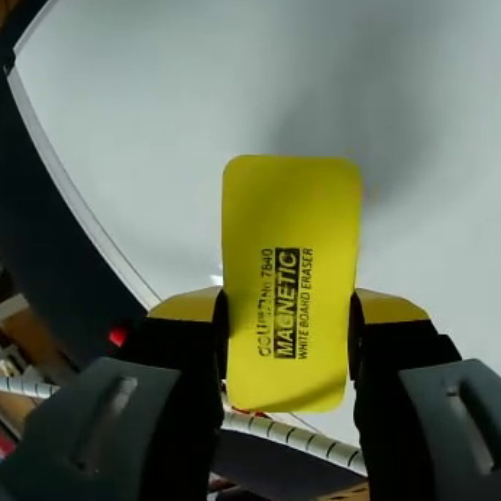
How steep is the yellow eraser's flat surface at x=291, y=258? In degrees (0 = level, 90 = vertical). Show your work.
Normal (right, down, forward): [-0.06, 0.13, -0.99]
Up: [-0.18, 0.31, -0.93]
Result: 12 degrees
